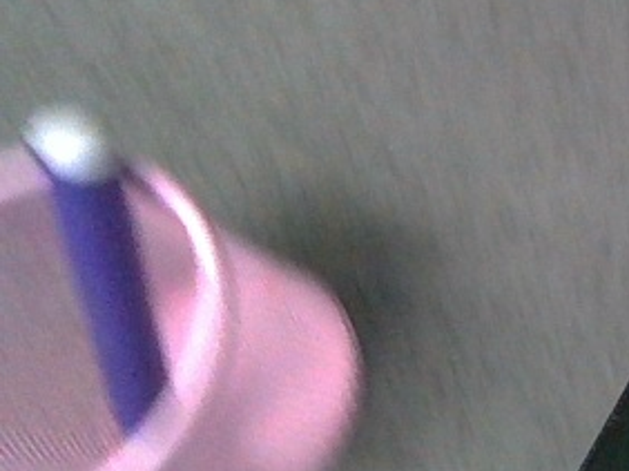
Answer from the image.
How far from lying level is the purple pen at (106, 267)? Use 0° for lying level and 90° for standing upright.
40 deg

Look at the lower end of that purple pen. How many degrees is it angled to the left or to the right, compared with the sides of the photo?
to the right by 16 deg

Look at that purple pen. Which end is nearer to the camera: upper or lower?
the upper end

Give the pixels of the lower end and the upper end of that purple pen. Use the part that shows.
(151, 425) and (62, 108)

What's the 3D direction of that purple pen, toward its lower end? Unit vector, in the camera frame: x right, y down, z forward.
(0.21, 0.94, 0.27)

